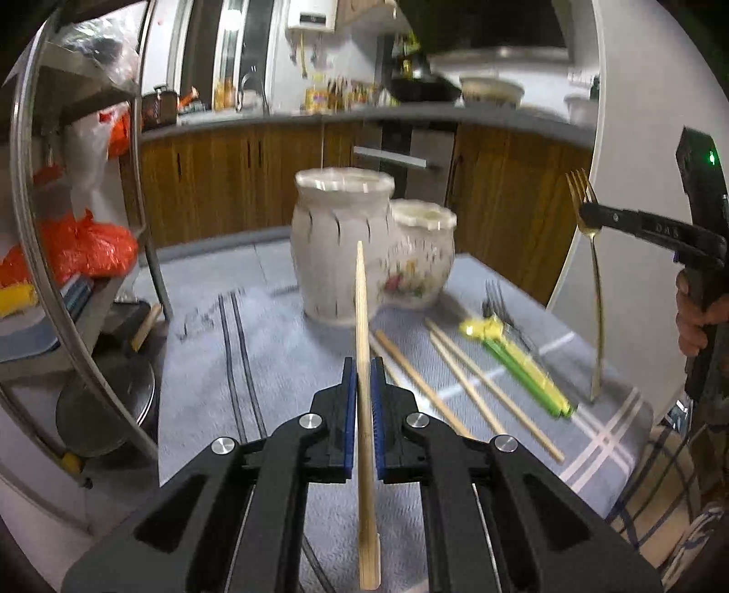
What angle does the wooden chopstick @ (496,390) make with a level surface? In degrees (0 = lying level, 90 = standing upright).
0°

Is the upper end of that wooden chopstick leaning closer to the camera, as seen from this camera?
no

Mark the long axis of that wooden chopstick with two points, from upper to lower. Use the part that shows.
(424,319) and (563,461)

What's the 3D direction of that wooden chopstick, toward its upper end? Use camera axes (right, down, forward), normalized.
(-0.45, -0.51, 0.73)

